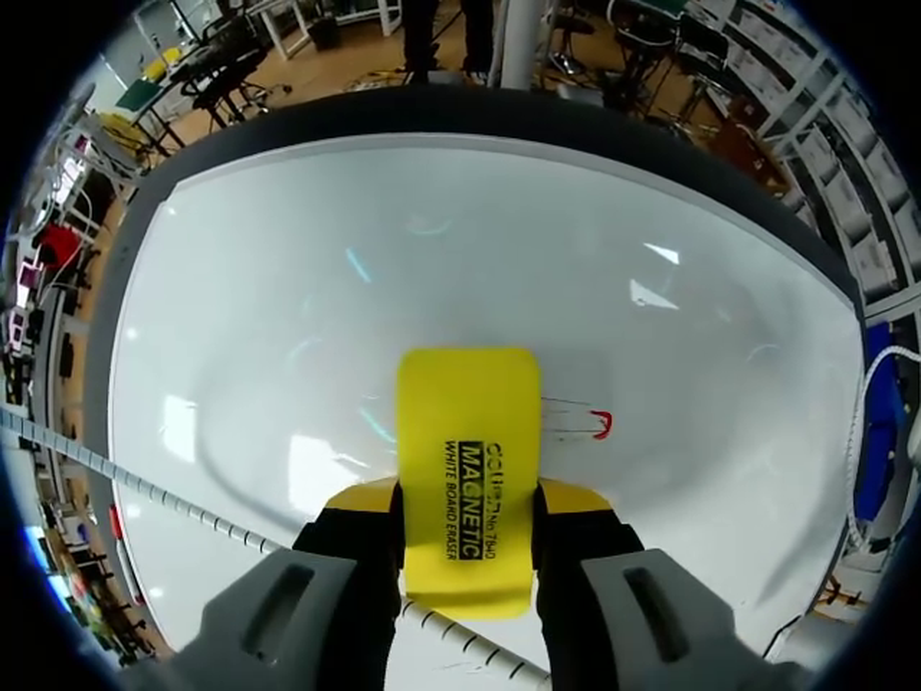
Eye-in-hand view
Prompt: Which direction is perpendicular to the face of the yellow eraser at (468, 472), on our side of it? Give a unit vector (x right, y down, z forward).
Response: [-0.01, -0.21, -0.98]

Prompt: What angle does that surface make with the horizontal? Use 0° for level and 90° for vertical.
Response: 2 degrees.

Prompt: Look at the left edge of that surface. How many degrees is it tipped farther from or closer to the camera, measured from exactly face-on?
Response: 1 degree closer.

